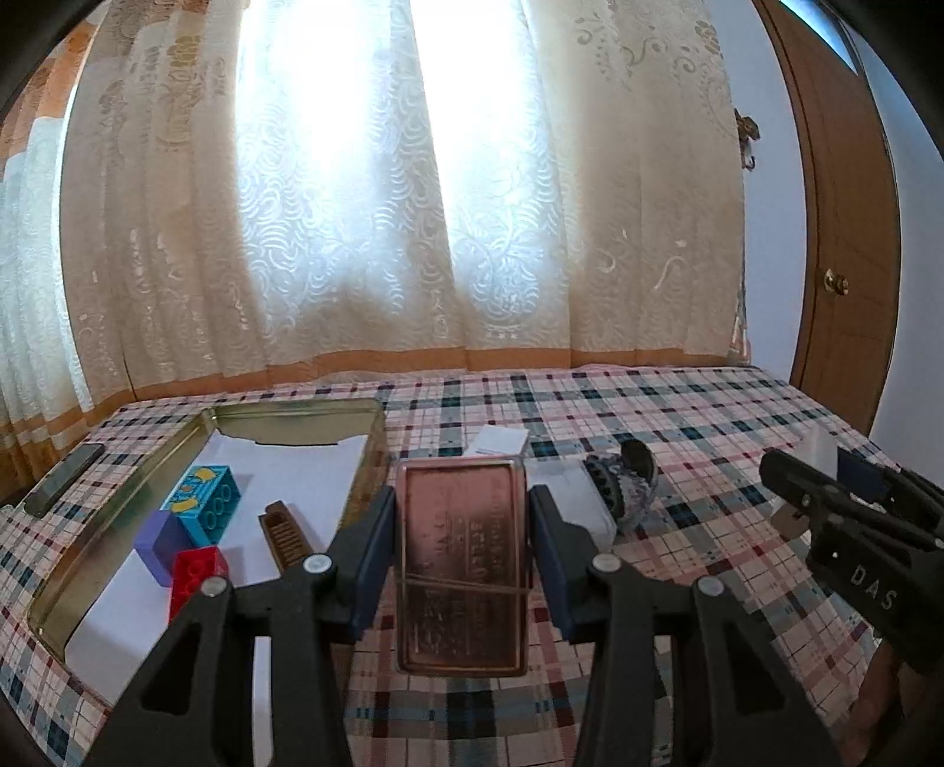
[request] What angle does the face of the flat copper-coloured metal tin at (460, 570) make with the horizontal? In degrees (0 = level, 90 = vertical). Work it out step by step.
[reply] Normal (right, down, forward): [-0.06, -0.50, -0.86]
Up: [-0.02, -0.92, -0.38]
Result: 37 deg
